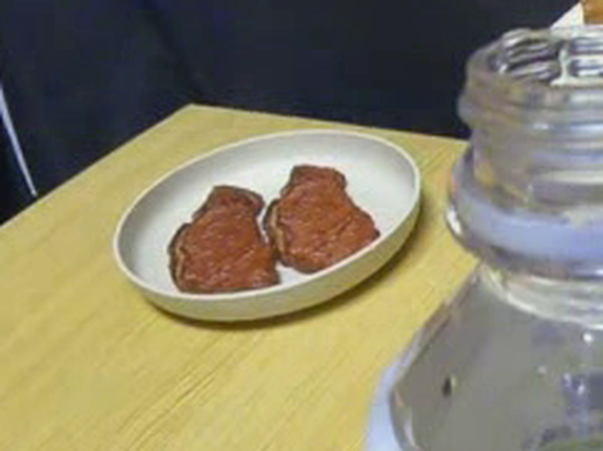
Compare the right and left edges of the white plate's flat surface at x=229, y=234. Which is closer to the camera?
Right
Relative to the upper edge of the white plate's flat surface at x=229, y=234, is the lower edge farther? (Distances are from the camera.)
No
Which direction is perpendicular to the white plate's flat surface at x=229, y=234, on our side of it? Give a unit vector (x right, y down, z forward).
[-0.31, -0.73, -0.61]
